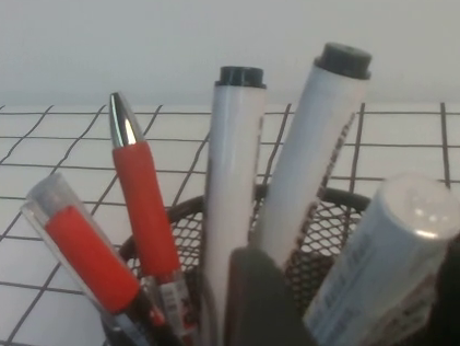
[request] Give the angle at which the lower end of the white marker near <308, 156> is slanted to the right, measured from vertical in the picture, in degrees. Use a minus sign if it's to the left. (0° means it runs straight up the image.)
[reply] -21
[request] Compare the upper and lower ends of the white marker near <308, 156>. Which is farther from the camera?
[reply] The lower end.
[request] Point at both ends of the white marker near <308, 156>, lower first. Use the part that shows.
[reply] <268, 261> and <350, 47>
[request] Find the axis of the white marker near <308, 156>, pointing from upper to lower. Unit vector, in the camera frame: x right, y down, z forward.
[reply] (-0.31, 0.92, 0.23)
